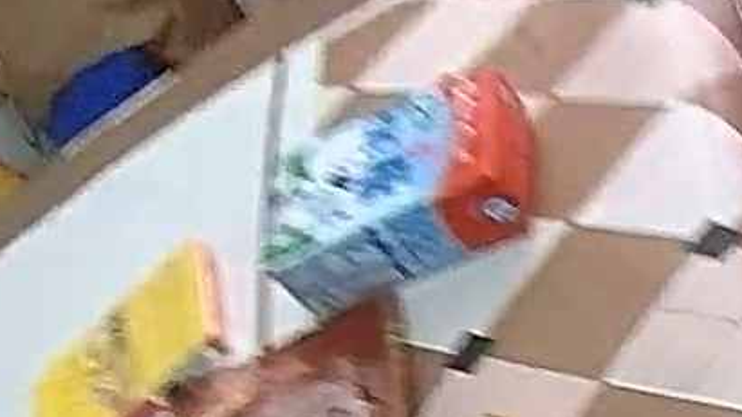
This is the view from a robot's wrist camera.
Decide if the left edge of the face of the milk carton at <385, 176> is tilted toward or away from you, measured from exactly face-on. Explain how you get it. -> Normal (right, down, forward): (-0.51, -0.56, -0.65)
Result: Away from me.
